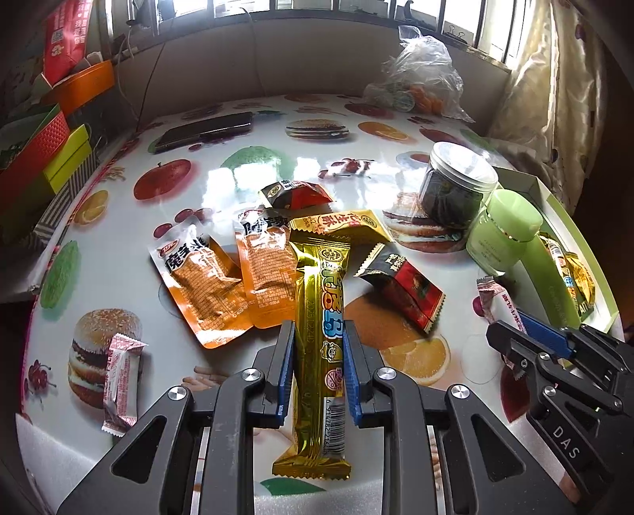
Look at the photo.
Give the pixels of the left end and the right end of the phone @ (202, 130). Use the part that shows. (153, 143) and (253, 122)
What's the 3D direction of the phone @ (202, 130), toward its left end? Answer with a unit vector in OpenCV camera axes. (-0.99, 0.10, -0.11)
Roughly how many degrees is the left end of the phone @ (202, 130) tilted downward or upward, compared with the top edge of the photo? 12° down.
